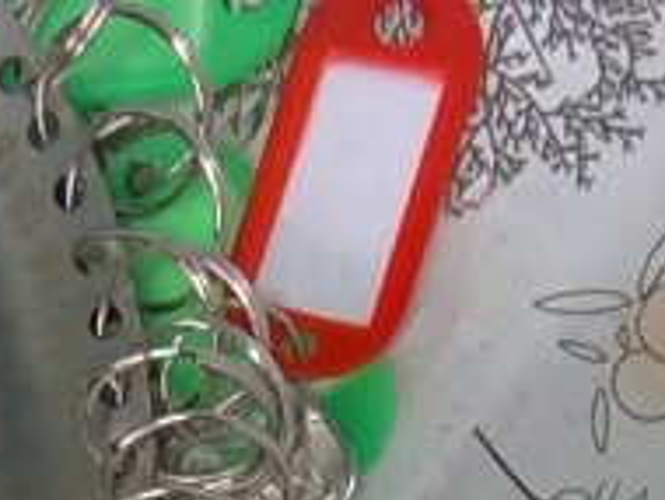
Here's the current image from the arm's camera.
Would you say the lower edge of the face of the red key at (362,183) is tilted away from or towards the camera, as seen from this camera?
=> towards
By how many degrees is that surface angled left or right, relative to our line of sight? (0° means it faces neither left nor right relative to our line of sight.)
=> 3° right
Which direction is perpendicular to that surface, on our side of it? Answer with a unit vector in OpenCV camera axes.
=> (0.02, -0.39, -0.92)
